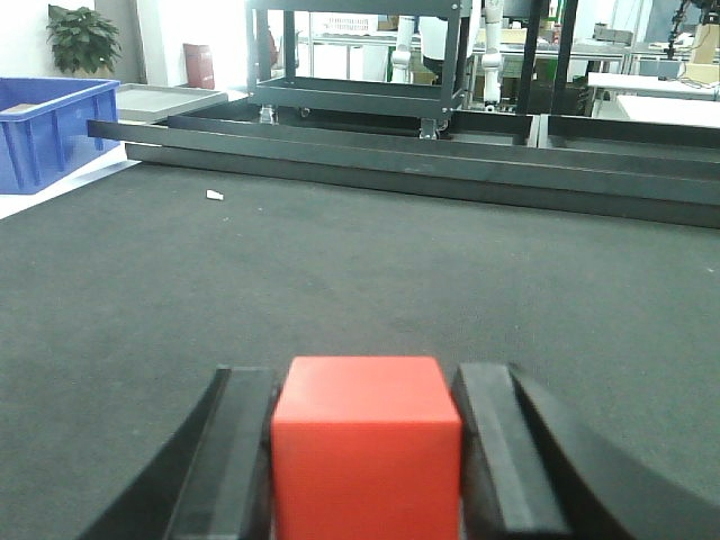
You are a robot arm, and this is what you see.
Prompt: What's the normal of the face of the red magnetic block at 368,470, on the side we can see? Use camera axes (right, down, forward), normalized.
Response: [0.03, 0.23, -0.97]

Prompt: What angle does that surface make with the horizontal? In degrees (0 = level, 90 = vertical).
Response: 76 degrees

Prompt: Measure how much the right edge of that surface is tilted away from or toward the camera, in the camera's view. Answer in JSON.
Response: {"direction": "away", "degrees": 3}

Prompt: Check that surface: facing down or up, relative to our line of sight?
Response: down

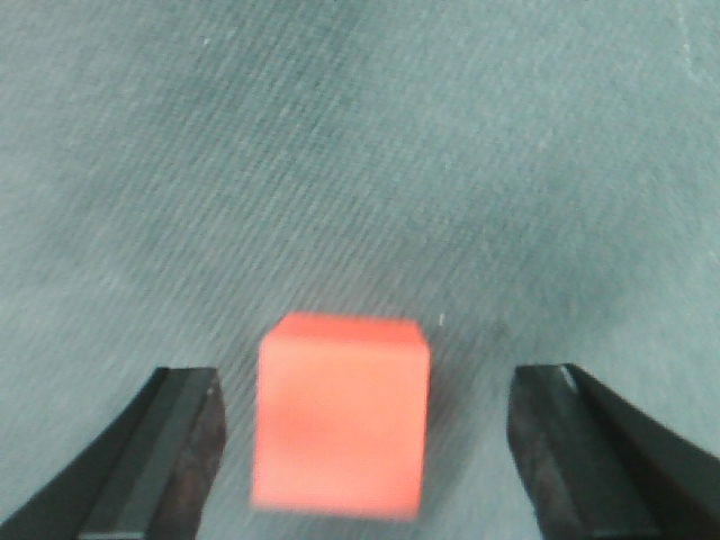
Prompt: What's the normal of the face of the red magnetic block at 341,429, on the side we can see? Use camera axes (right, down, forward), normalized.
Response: [-0.02, -0.01, -1.00]

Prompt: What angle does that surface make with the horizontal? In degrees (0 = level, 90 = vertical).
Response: 5 degrees

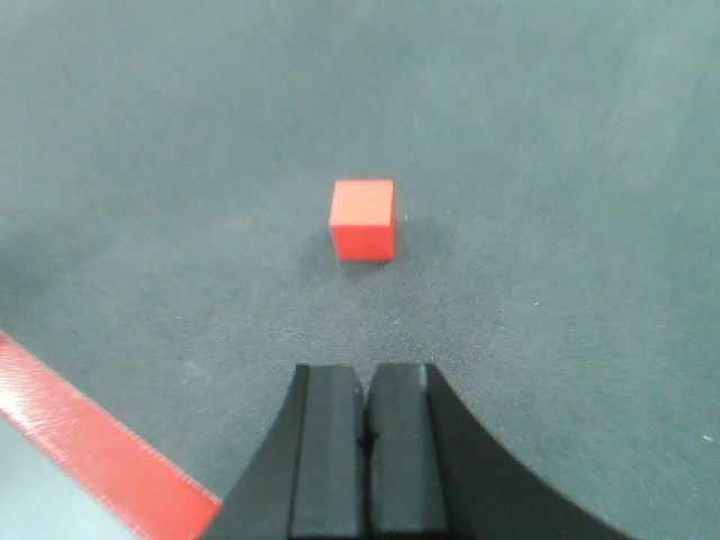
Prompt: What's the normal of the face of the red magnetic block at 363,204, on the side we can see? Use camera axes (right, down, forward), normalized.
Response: [-0.08, -0.59, -0.81]

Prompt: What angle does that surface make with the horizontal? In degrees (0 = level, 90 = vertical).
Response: 1 degree

